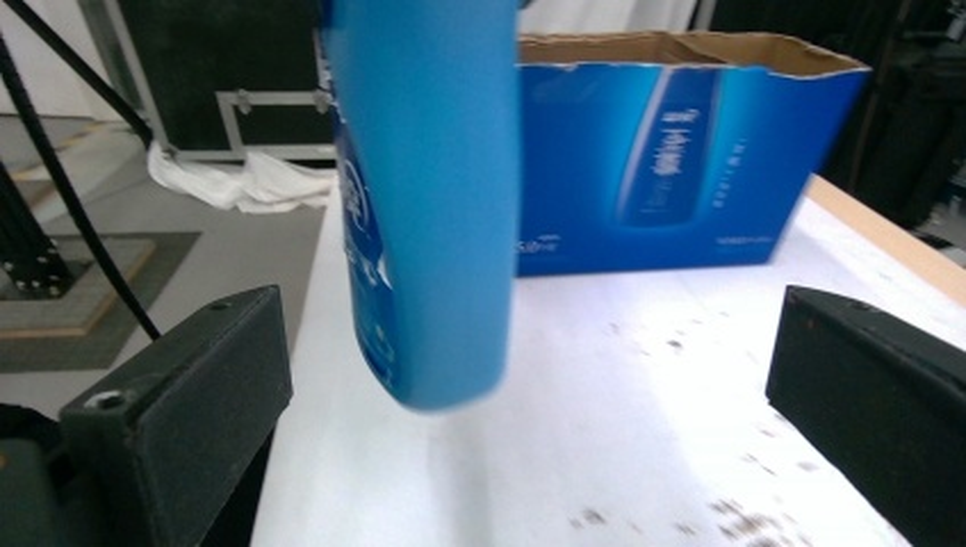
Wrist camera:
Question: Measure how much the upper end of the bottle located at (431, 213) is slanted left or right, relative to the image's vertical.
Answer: left by 1°

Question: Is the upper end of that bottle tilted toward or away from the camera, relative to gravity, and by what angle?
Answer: away from the camera by 10°

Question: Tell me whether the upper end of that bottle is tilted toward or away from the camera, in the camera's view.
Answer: toward the camera

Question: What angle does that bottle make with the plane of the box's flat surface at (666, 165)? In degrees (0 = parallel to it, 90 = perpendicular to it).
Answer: 12°

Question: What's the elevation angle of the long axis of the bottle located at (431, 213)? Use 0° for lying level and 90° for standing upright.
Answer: 80°

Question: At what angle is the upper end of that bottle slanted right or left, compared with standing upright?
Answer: right by 1°

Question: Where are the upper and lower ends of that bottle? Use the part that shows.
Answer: (426, 0) and (436, 407)

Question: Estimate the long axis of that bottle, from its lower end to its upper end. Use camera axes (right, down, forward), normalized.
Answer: [0.02, -0.90, -0.43]

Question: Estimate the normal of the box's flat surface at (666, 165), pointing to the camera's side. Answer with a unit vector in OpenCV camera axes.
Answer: [0.11, 0.60, -0.79]

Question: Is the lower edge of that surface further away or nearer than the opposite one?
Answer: further away

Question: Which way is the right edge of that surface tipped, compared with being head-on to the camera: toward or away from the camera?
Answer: away from the camera

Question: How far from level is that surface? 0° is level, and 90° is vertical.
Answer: 89°

